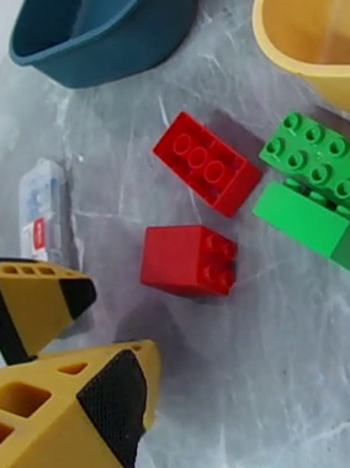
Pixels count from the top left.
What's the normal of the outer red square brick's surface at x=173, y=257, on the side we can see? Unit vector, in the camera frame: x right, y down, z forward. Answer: [-0.61, -0.25, -0.75]
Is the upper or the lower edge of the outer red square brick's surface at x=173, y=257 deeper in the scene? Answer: The upper edge
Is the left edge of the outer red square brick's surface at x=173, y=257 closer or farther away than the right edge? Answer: Farther away
